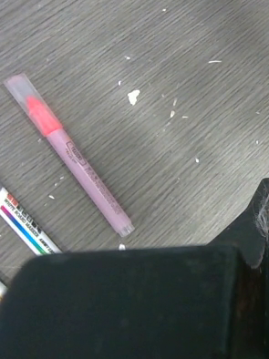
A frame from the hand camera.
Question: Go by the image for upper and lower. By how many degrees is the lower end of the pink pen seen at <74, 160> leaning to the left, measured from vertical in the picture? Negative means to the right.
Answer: -37

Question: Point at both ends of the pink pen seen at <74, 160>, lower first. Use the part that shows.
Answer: <129, 233> and <12, 77>

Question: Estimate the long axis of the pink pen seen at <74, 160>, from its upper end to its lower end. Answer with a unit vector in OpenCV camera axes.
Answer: x=0.56, y=0.83, z=0.06

